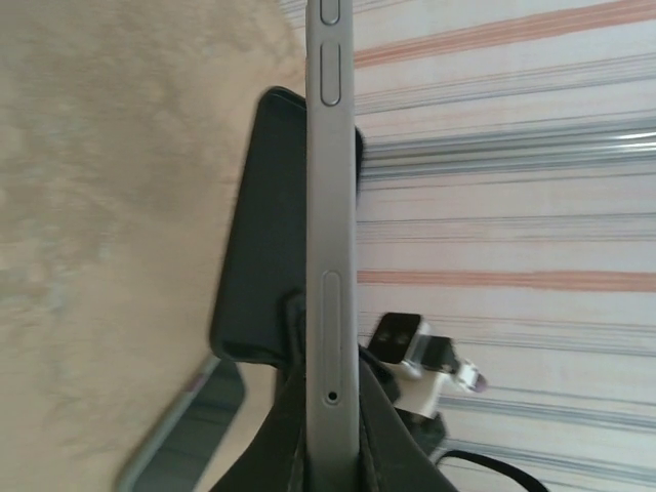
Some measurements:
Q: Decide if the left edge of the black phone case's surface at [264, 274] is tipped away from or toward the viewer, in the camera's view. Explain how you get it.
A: Normal (right, down, forward): x=0.70, y=-0.11, z=-0.71
Result: Toward.
